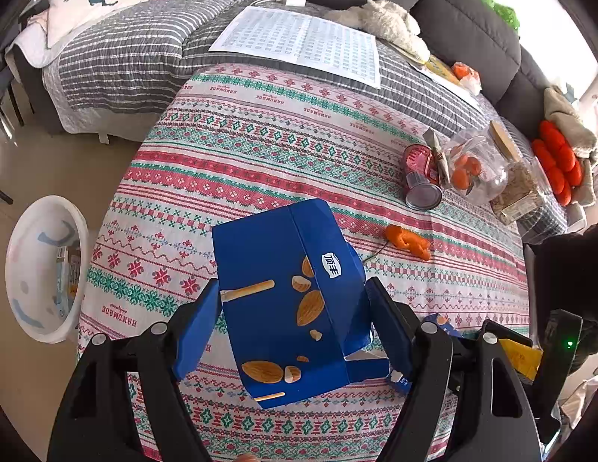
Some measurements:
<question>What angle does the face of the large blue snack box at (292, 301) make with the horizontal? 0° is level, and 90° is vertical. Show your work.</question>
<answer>Normal (right, down, forward): (-0.01, -0.53, -0.85)
Up: (0.24, -0.36, -0.90)
Result: 17 degrees</answer>
